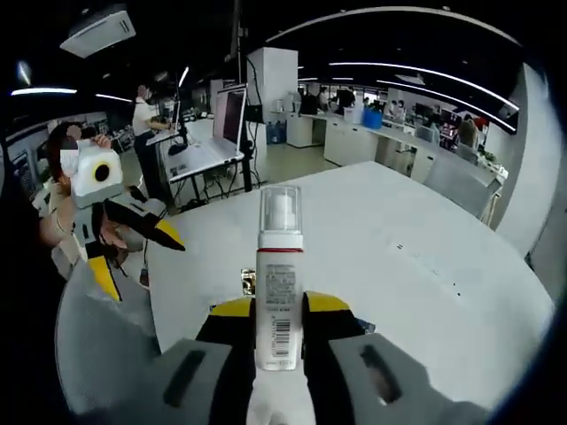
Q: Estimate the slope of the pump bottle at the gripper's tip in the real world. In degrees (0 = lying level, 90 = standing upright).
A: 42°
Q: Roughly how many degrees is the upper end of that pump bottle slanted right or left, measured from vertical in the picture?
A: right by 2°
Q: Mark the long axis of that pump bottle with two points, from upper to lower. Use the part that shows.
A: 282,185 and 276,371
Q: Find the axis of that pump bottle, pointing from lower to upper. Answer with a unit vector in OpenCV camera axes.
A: x=0.03, y=-0.98, z=0.22
